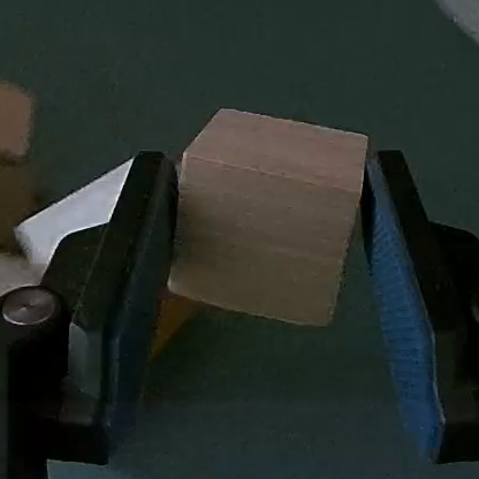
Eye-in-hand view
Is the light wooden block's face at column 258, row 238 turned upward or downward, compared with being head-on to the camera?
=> Down.
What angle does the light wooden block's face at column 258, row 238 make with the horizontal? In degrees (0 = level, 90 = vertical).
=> 57°.
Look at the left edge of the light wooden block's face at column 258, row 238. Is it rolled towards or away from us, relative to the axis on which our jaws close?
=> Away.
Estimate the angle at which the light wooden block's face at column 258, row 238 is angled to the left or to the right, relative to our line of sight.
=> Left by 14°.
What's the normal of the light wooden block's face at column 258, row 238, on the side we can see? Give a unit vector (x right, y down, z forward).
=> (-0.23, 0.52, -0.83)
